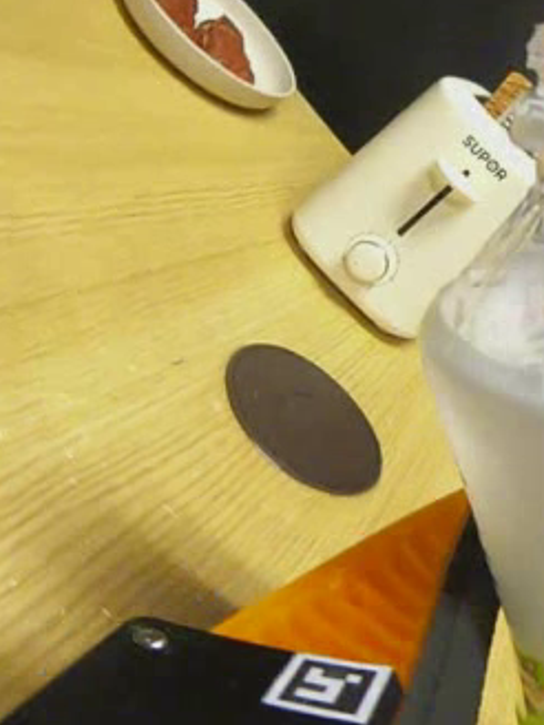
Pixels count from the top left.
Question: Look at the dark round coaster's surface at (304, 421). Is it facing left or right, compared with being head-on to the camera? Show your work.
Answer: Normal (right, down, forward): x=0.58, y=-0.55, z=-0.60
Result: Right.

